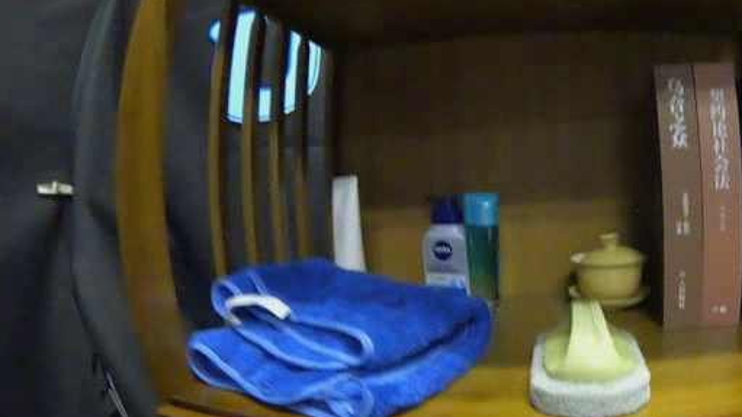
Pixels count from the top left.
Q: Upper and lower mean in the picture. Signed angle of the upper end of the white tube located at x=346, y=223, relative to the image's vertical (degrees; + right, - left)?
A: -4
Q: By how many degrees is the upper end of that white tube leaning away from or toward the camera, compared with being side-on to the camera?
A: 5° toward the camera
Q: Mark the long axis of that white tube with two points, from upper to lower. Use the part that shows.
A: x=344, y=175 and x=350, y=272
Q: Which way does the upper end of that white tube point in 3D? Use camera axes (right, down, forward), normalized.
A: (-0.05, -1.00, -0.05)
